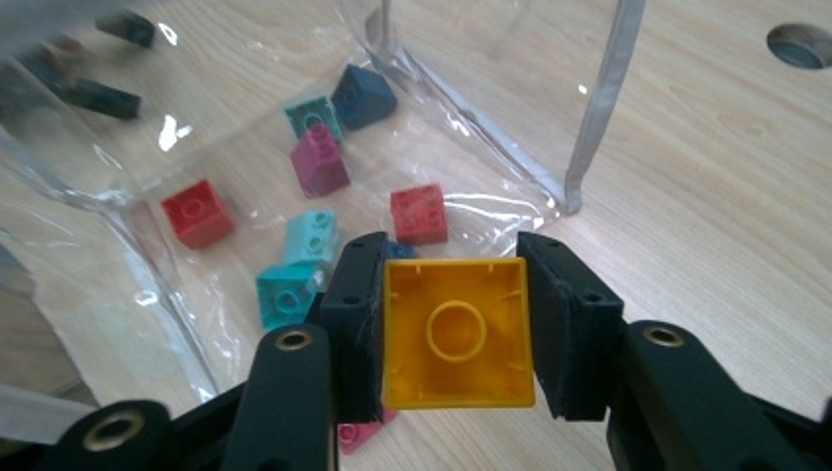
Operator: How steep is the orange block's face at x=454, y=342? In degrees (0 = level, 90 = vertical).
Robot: 15°.
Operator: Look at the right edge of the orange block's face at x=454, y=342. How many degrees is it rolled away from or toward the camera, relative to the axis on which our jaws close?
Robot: Toward the camera by 2°.
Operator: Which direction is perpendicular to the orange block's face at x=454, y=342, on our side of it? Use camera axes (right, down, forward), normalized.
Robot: (-0.03, -0.18, -0.98)
